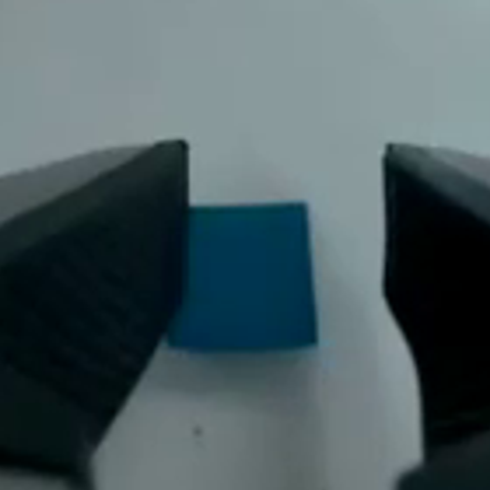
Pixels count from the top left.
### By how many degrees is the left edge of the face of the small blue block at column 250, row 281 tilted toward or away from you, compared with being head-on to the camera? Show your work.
Normal (right, down, forward): [-0.14, -0.11, -0.98]
Result: 8° away from me.

